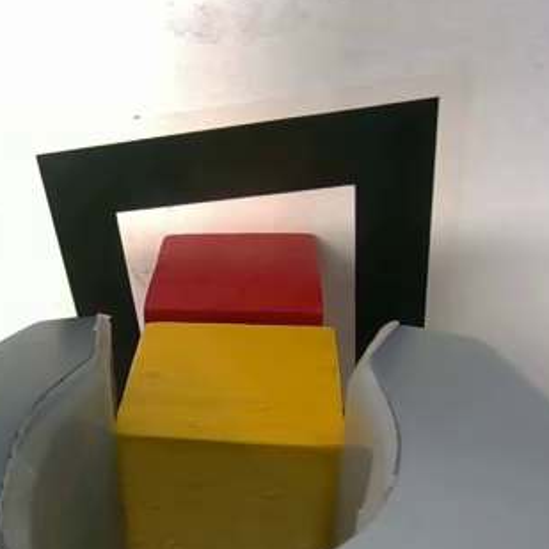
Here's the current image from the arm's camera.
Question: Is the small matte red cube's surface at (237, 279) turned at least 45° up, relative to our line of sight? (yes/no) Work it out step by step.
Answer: Normal (right, down, forward): x=0.01, y=-0.89, z=-0.45
Result: yes

